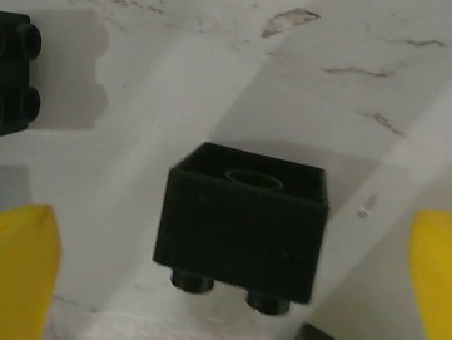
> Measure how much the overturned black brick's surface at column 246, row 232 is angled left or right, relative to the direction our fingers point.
left by 7 degrees
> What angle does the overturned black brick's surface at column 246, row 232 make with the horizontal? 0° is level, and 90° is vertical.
3 degrees
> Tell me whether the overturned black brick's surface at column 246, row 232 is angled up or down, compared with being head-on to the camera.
down
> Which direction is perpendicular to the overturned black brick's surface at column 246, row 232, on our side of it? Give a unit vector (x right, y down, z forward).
(-0.13, 0.20, -0.97)
